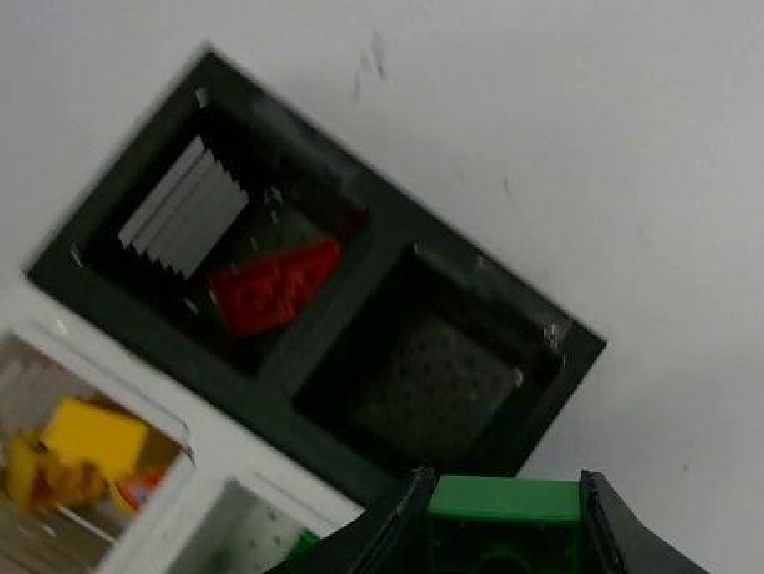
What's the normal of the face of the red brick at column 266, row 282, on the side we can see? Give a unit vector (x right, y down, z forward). (-0.02, -0.17, -0.99)
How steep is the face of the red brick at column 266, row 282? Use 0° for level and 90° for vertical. 3 degrees
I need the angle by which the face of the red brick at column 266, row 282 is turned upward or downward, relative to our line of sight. up by 10 degrees
